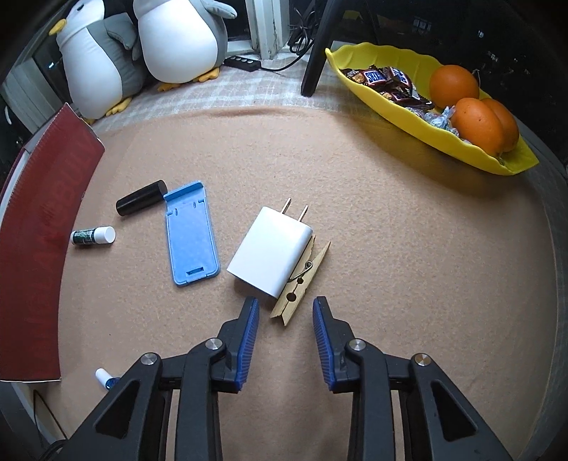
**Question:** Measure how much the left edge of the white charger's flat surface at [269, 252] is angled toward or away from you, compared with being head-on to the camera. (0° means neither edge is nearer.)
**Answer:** 8° away from me

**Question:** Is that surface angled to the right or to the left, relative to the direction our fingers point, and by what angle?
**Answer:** 5° to the left

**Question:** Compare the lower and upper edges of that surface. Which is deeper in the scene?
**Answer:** The upper edge

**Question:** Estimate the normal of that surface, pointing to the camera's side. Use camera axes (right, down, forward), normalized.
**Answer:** (-0.07, -0.36, -0.93)

